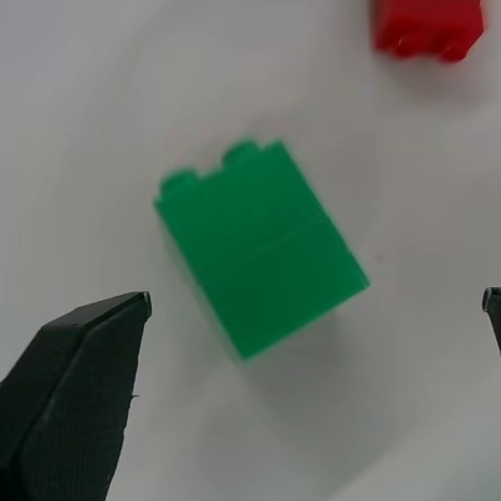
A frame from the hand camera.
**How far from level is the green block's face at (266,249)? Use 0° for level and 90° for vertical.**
4 degrees

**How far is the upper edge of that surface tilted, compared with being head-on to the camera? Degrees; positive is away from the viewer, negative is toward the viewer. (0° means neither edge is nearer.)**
14

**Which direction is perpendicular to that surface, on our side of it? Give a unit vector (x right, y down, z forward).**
[0.02, -0.24, -0.97]

